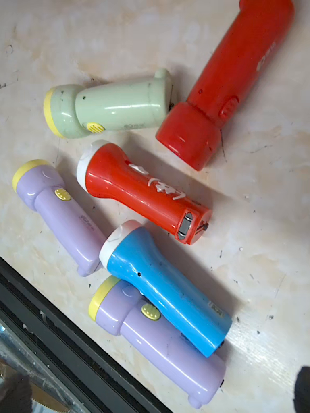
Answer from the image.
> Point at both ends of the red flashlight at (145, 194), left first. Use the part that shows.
(81, 155) and (205, 231)
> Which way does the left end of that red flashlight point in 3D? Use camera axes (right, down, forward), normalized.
x=-0.81, y=-0.47, z=0.36
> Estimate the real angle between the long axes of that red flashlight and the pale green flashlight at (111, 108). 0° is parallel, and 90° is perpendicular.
28 degrees
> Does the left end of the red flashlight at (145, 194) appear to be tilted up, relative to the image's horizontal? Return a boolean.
true
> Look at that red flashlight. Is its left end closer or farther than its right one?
farther
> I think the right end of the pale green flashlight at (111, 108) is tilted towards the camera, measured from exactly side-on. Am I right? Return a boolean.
true
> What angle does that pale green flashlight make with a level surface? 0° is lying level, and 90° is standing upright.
4 degrees
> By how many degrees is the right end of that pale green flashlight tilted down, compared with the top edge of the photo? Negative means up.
-8
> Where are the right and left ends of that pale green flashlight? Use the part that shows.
(173, 99) and (45, 118)
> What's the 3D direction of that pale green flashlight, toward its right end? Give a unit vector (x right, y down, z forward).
x=0.92, y=0.00, z=-0.38
